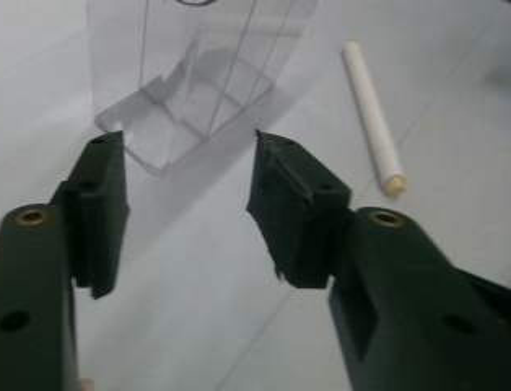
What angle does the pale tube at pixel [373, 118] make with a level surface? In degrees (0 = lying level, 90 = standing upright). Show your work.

Ends: lower [397, 195]; upper [349, 41]
Axis, upper to lower (right, down, forward): (0.03, 0.83, -0.56)
Up: (0.33, -0.53, -0.78)
Result: 0 degrees.

